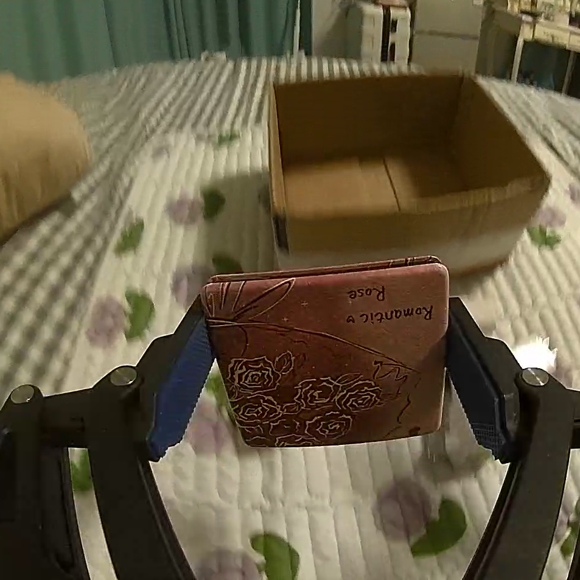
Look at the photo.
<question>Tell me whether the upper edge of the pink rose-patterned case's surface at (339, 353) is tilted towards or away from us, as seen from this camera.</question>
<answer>Towards us.</answer>
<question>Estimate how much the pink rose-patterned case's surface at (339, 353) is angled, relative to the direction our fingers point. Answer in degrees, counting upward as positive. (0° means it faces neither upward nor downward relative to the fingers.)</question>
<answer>7</answer>
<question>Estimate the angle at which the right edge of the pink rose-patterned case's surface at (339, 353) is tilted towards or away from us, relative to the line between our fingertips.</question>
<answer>1 degree towards us.</answer>
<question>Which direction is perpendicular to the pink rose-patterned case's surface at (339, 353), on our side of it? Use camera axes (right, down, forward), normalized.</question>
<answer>(-0.09, 0.36, -0.93)</answer>
